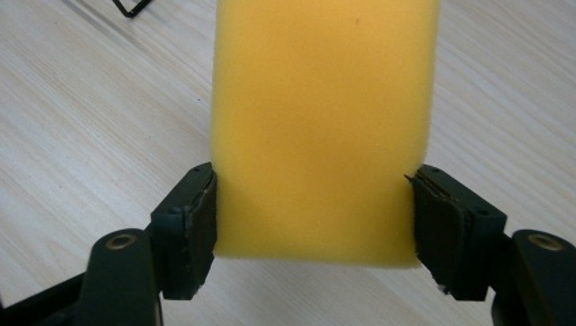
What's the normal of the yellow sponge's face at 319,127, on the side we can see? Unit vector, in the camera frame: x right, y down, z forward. x=-0.03, y=0.07, z=-1.00
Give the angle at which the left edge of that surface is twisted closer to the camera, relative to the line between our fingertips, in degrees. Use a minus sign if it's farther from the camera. -2
